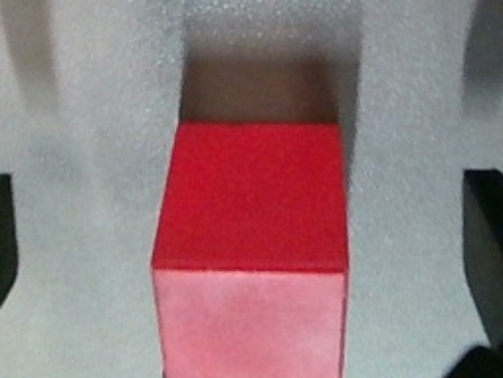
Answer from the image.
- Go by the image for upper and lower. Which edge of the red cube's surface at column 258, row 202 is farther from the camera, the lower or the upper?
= Upper
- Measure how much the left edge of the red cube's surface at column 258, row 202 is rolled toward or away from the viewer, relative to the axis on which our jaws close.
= 0°
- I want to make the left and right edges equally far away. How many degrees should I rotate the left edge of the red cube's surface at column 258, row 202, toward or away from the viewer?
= Turn it toward the viewer by 2°
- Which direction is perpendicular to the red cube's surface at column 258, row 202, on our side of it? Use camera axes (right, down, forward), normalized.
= [-0.03, -0.66, -0.75]
